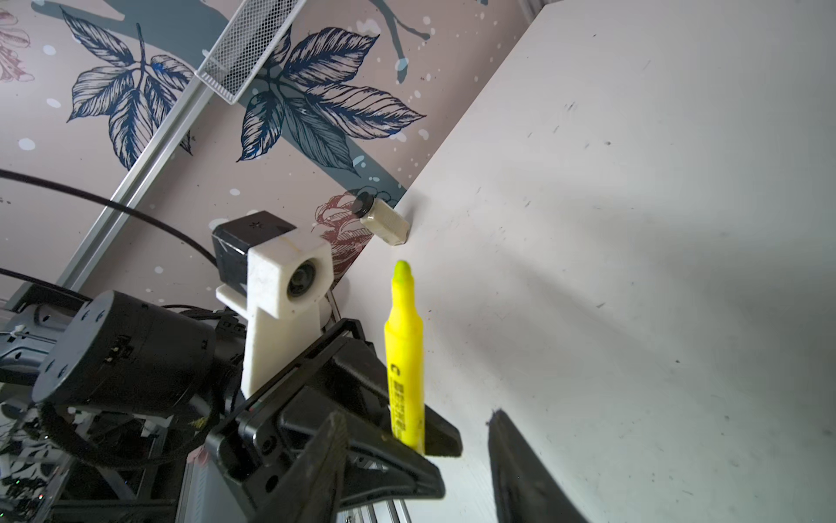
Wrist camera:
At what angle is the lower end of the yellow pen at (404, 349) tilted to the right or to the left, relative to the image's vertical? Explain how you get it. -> Ends: lower (407, 455); upper (402, 260)
Result: 1° to the right
